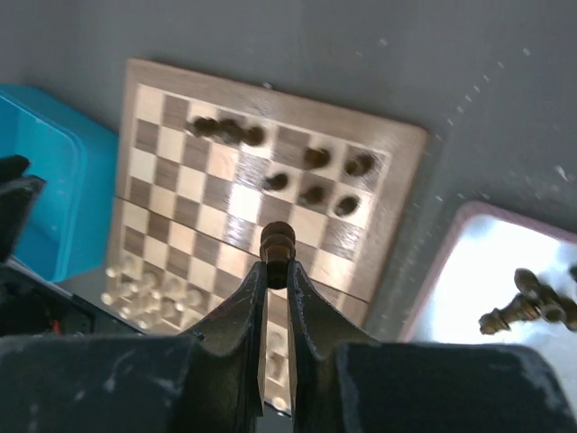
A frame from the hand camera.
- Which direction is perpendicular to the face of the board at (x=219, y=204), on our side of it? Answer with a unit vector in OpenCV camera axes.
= x=-0.39, y=0.18, z=-0.90
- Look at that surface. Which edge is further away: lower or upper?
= the lower edge
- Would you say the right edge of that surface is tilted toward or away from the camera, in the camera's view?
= toward the camera
